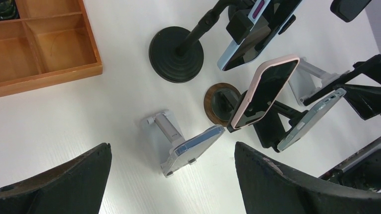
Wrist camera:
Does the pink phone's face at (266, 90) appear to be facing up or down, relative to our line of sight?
Down.
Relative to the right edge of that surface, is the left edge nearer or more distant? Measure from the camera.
Nearer.
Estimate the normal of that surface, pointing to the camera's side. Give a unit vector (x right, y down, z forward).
x=0.48, y=0.69, z=-0.54
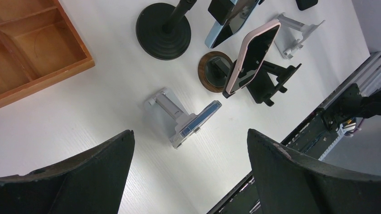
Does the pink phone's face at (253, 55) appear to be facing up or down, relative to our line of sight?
Down.
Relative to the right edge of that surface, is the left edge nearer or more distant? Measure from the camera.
Nearer.
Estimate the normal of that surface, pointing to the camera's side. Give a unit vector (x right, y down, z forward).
x=0.60, y=0.70, z=-0.39
